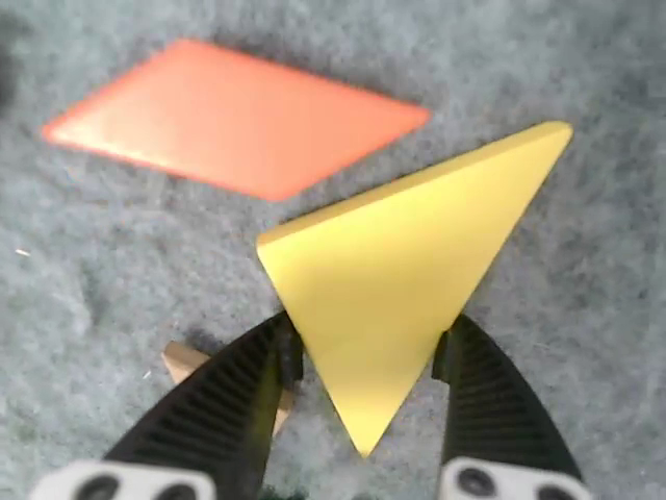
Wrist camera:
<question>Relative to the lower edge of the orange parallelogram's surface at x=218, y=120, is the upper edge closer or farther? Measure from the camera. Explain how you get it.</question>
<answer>Normal (right, down, forward): x=0.04, y=0.41, z=-0.91
Result: closer</answer>
